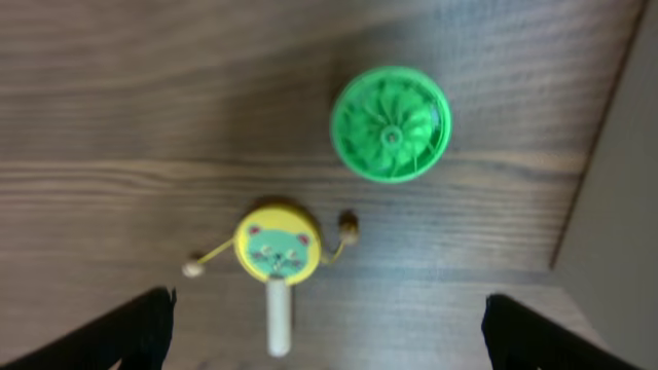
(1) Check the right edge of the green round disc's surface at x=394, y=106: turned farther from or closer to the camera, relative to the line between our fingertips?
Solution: Closer to the camera.
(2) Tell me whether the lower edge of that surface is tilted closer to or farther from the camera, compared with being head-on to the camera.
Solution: Farther from the camera.
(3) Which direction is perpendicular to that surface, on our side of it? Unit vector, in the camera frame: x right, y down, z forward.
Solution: [-0.15, 0.41, -0.90]
